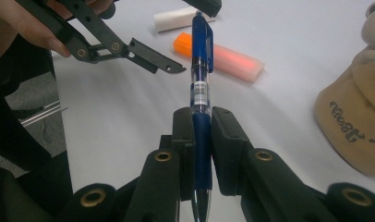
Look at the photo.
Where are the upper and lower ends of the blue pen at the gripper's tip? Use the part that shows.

(200, 11) and (203, 221)

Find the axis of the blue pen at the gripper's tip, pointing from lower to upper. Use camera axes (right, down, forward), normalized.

[0.02, -0.90, 0.43]

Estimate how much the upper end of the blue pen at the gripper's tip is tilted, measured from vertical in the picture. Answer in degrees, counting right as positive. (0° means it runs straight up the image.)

-1

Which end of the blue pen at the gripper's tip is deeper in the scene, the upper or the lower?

upper

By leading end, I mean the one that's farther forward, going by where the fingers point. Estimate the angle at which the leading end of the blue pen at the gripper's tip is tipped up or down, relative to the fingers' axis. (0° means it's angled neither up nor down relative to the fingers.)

up by 47°

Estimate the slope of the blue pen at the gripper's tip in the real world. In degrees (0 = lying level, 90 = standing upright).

9°

